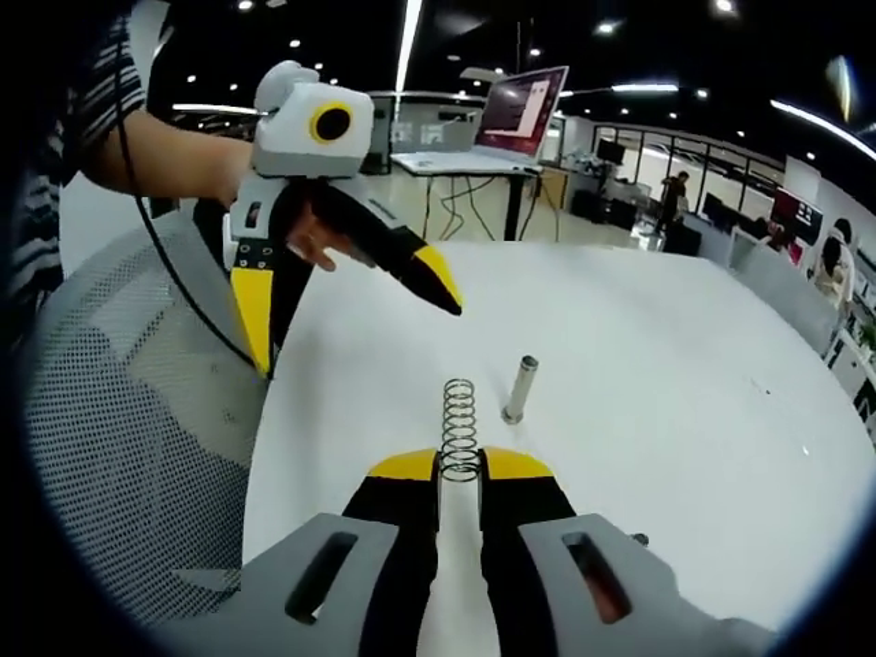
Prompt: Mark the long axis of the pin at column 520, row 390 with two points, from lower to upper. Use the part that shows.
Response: column 509, row 423 and column 531, row 356

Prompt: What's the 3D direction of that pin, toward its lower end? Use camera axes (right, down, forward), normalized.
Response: (-0.04, 0.81, 0.58)

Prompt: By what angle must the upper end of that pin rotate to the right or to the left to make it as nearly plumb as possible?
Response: 0°

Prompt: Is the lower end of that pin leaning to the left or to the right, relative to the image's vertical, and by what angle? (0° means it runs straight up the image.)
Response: Left by 19°

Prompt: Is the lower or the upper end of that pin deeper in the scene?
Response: Lower

